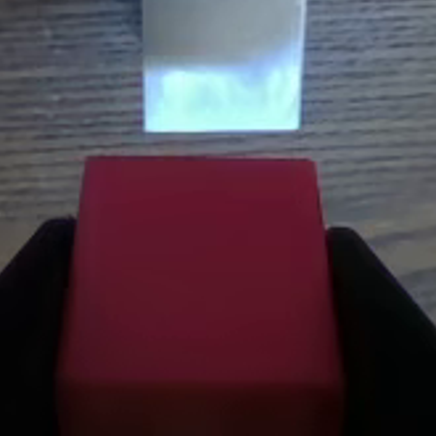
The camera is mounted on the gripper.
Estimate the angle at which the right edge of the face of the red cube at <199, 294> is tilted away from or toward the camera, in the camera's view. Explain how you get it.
Normal (right, down, forward): x=0.04, y=-0.62, z=-0.78
Result: 2° away from the camera
